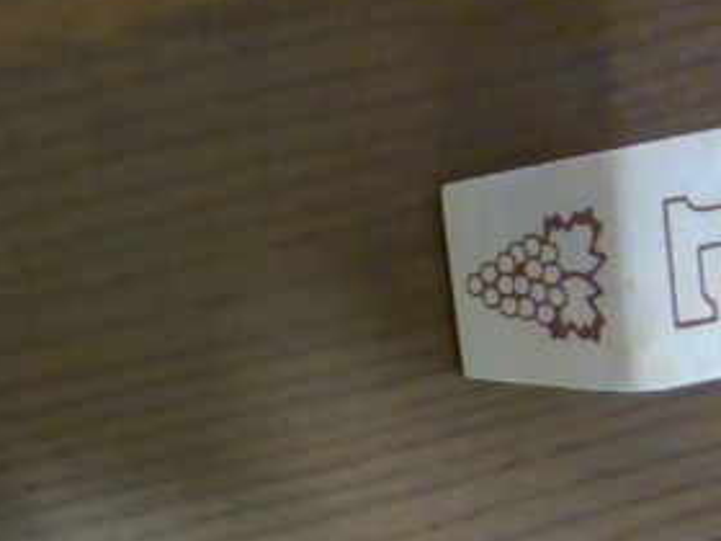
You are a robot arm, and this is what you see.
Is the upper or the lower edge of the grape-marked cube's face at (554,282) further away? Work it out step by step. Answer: Normal (right, down, forward): (-0.83, 0.14, -0.54)
Result: lower
